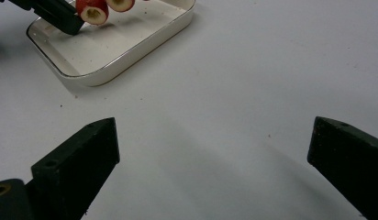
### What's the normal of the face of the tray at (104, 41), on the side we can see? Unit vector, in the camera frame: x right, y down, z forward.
x=-0.17, y=-0.57, z=-0.81

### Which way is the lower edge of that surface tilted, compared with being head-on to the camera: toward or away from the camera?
Toward.

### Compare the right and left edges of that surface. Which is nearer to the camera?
Right.

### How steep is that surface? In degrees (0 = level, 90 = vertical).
1°.

